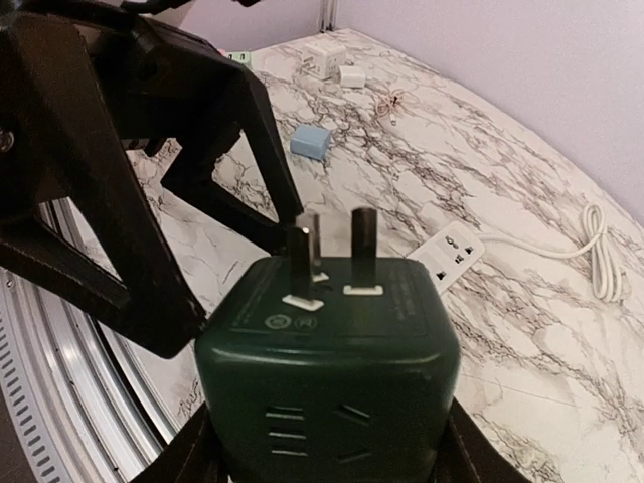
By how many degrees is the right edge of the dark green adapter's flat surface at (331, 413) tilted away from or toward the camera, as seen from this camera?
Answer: toward by 3°
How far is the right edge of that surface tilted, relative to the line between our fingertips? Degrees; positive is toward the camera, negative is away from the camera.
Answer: 5
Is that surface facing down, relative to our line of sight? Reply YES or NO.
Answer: YES
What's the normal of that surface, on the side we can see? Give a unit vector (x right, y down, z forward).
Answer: x=-0.06, y=0.28, z=-0.96
